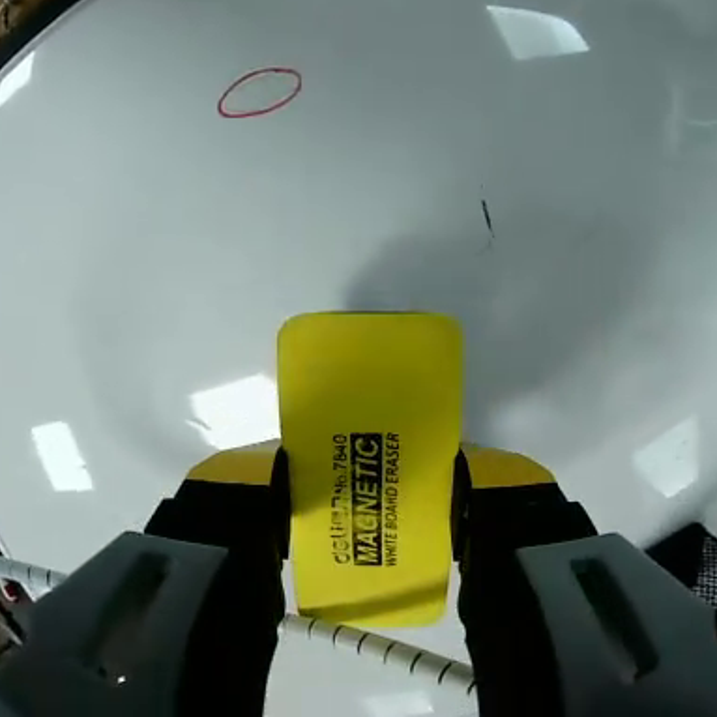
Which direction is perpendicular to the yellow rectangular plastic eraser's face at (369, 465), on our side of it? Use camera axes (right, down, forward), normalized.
(-0.04, 0.08, -1.00)
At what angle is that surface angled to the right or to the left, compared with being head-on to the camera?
1 deg to the left
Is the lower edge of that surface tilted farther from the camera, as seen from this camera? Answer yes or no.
yes
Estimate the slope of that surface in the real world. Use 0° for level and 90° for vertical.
6 deg
